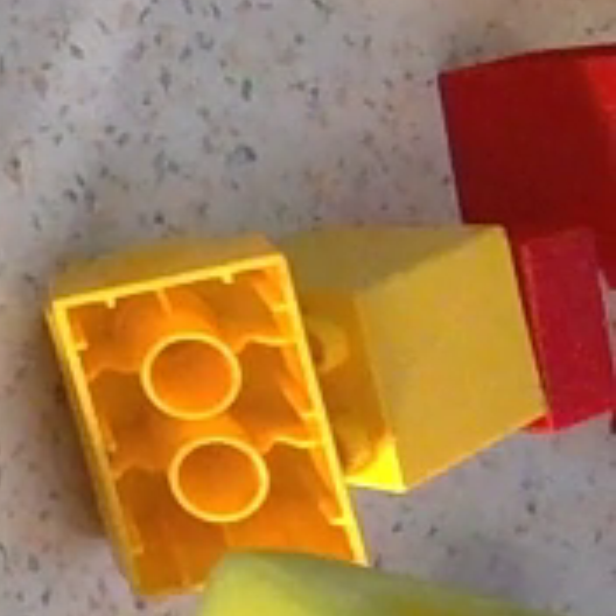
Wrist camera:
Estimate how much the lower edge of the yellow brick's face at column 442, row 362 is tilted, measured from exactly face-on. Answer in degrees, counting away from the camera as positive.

3

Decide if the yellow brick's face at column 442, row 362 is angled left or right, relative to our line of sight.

Right

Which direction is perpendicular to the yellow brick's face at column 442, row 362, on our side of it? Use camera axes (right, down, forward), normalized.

[0.79, 0.01, -0.61]

